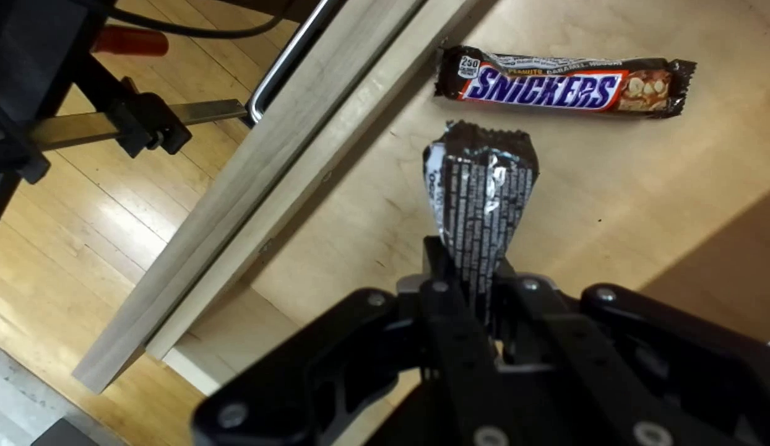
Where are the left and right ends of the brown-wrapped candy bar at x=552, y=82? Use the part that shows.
x=437, y=74 and x=688, y=91
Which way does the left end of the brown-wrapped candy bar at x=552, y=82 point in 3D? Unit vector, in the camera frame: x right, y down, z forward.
x=-0.99, y=-0.09, z=0.06
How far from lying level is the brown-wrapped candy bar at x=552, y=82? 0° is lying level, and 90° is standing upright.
4°
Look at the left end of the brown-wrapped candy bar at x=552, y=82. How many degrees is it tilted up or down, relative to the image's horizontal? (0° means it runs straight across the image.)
4° up
